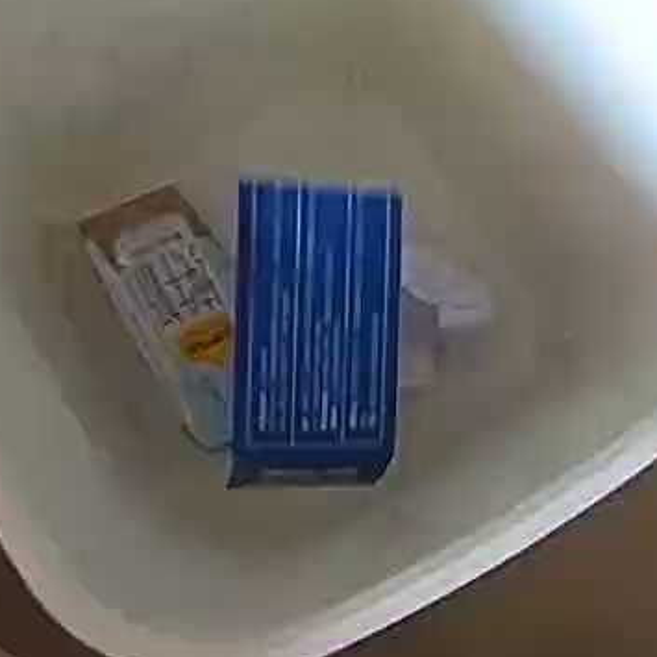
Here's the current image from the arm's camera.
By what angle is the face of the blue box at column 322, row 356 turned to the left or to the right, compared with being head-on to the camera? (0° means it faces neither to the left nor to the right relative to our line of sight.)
0 degrees
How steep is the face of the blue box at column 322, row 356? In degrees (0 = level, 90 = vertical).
4 degrees
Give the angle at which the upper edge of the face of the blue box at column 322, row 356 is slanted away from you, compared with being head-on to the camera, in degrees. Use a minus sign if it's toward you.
1
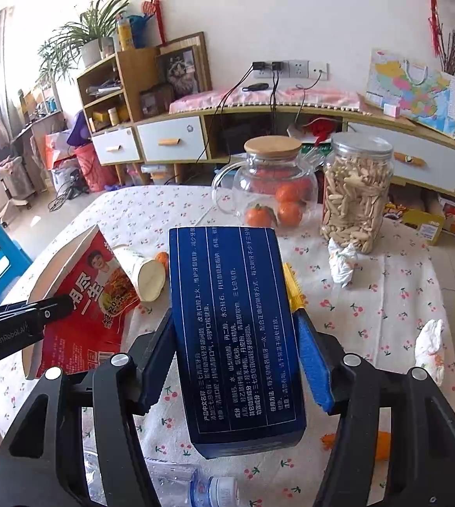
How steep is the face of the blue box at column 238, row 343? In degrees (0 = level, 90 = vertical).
23 degrees
